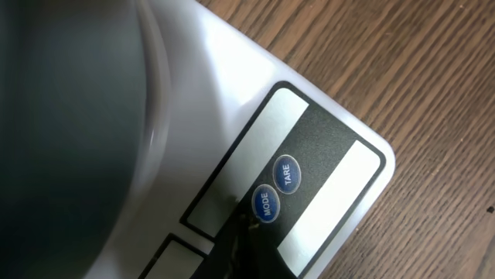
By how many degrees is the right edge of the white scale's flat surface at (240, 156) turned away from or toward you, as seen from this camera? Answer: away from me by 1 degree
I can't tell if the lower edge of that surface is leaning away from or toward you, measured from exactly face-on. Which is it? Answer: away from me
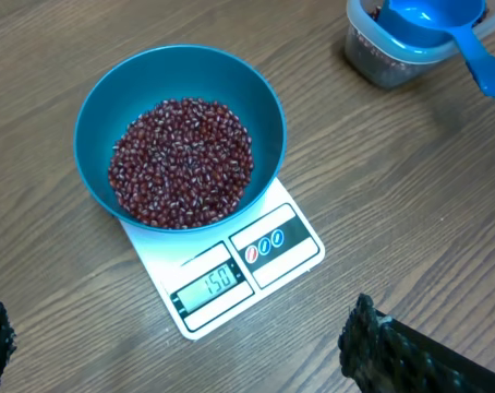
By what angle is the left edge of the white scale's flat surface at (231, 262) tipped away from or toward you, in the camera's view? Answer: toward me by 7 degrees
